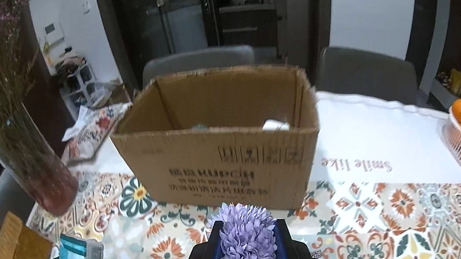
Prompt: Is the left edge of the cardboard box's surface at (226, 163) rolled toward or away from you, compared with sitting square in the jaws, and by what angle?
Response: Away by 6 degrees.

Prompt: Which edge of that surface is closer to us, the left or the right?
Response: Right.

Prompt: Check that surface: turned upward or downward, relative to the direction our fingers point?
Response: Down.

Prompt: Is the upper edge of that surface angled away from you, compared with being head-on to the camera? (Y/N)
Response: N

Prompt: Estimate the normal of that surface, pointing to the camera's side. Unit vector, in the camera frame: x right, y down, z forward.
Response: x=-0.16, y=0.65, z=-0.74

